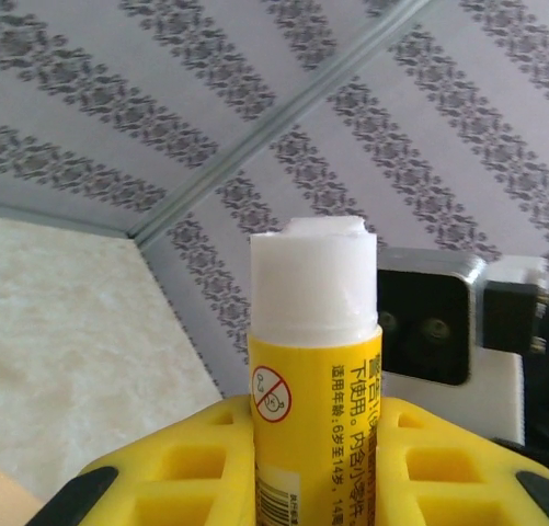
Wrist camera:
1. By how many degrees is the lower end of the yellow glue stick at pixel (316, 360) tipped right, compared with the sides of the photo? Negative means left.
1
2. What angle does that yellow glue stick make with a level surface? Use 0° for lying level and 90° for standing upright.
36°
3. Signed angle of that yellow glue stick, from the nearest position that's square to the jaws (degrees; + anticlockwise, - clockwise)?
1
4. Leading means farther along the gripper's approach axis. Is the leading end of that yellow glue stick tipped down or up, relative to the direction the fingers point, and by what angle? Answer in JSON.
{"direction": "up", "degrees": 66}
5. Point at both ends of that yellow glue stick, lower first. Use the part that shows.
(318, 525) and (314, 216)
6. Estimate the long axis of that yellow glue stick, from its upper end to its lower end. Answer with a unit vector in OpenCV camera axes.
x=0.02, y=1.00, z=0.03
